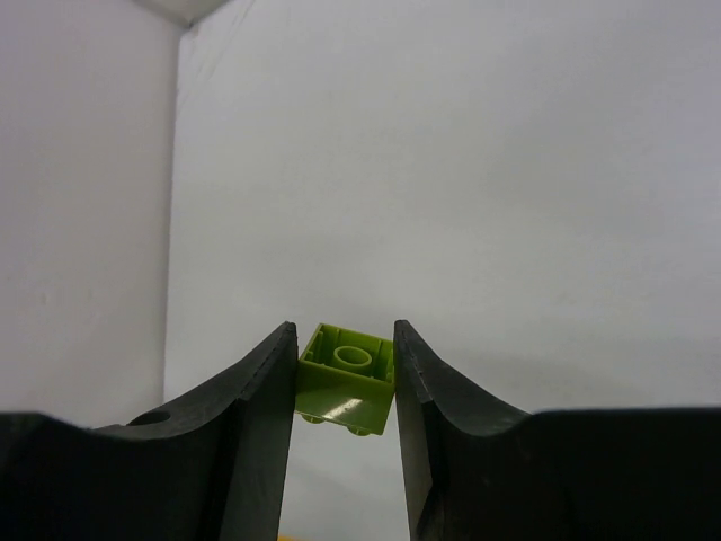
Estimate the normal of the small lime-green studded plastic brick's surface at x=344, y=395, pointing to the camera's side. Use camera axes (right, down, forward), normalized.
x=-0.04, y=0.17, z=-0.98
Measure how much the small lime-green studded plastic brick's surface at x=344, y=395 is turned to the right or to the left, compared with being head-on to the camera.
To the left by 4°
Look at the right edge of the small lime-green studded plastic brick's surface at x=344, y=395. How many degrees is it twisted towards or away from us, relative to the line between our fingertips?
Towards us by 2°
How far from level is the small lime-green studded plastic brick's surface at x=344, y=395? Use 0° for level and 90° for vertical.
43°
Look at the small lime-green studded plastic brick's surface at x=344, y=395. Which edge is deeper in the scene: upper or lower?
The lower edge
